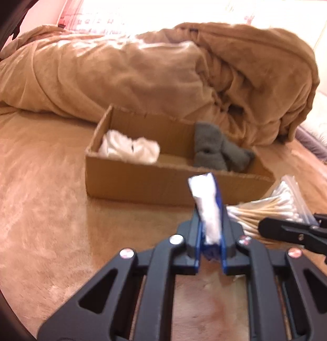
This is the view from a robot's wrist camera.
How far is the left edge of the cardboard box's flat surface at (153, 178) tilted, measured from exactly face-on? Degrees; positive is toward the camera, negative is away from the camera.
3
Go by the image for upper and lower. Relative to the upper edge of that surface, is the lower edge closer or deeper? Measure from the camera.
Deeper
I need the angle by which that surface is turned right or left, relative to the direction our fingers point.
18° right
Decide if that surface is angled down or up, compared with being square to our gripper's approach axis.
Down
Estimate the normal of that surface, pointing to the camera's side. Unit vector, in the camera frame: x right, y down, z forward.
(0.07, 0.72, -0.69)
